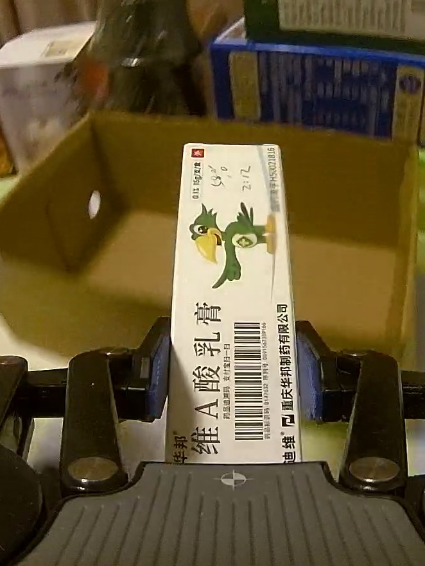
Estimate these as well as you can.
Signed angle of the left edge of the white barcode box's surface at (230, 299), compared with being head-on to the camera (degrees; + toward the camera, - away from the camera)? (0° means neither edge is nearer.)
-2
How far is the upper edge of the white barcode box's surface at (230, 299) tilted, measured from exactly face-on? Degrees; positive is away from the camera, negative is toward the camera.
24
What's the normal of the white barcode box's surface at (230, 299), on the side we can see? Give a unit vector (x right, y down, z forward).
[-0.07, -0.43, -0.90]
